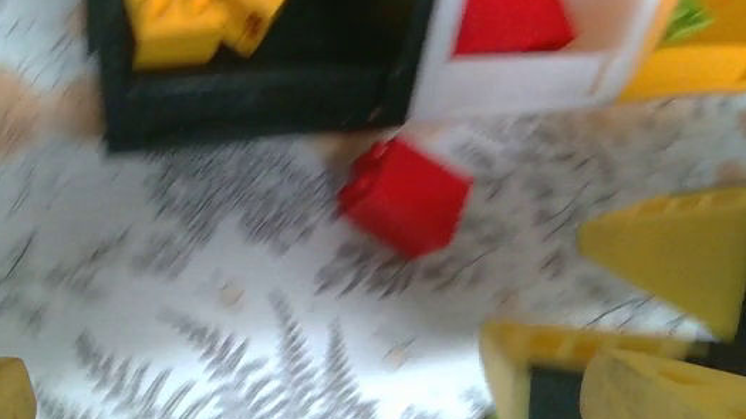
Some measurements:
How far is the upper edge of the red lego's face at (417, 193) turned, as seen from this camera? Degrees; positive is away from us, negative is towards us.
18
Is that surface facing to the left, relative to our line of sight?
Nope
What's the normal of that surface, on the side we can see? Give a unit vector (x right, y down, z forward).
(0.42, -0.24, -0.88)
